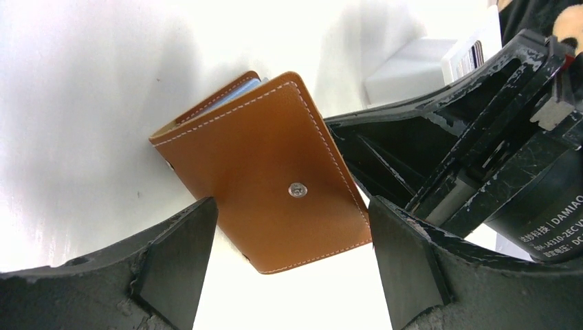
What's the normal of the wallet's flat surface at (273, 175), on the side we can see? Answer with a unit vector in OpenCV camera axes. x=-0.03, y=0.45, z=-0.89
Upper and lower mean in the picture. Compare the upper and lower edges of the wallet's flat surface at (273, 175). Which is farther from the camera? lower
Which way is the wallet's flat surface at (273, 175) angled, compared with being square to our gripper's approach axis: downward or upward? up
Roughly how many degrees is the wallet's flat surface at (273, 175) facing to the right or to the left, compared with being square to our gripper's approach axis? left by 1 degree
